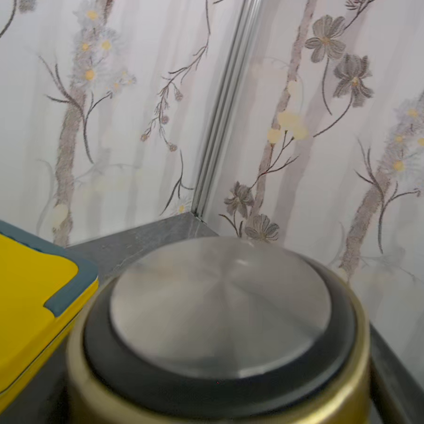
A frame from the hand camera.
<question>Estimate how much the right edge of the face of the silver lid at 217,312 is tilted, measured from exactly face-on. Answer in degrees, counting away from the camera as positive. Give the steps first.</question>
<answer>Normal (right, down, forward): [-0.01, -0.86, -0.50]
Result: 0</answer>
